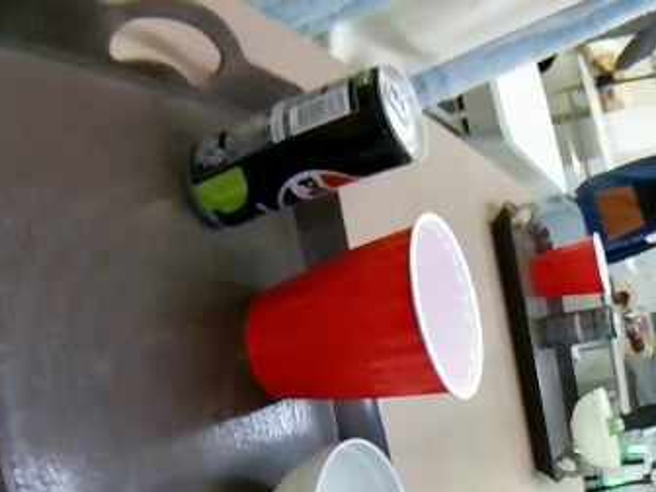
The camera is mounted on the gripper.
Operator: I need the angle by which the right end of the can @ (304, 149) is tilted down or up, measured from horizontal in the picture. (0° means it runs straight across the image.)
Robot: 19 degrees up
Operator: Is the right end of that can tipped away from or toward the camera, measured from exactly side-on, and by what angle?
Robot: 23 degrees toward the camera
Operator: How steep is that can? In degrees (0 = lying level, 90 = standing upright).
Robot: 87 degrees
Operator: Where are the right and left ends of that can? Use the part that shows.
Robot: (421, 111) and (190, 193)
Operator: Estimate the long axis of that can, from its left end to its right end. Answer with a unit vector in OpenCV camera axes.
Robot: (0.88, -0.26, -0.39)
